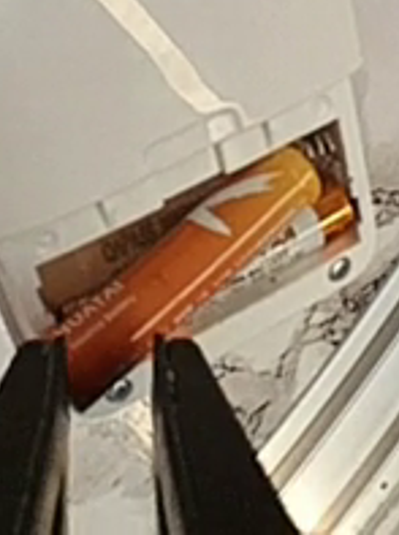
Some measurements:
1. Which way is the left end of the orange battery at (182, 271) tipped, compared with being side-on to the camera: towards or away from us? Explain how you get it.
Ends: left (52, 378); right (307, 158)
Axis, right to left (right, down, forward): x=-0.72, y=0.64, z=-0.26
Result: Towards.
